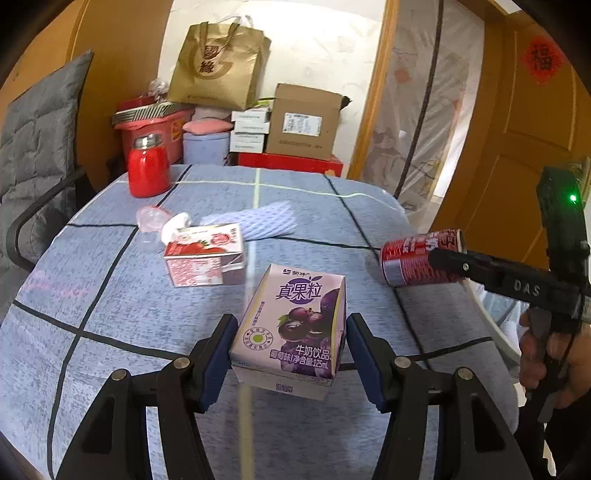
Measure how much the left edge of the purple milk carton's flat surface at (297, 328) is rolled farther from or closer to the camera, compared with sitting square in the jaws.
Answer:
Closer by 1 degree.
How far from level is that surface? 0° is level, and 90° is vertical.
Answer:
7 degrees.
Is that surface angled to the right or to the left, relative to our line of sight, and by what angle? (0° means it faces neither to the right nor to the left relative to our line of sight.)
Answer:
Right by 3 degrees.
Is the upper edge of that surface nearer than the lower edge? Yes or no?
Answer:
No.
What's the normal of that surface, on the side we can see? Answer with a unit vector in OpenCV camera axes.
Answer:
x=0.04, y=-0.84, z=-0.54
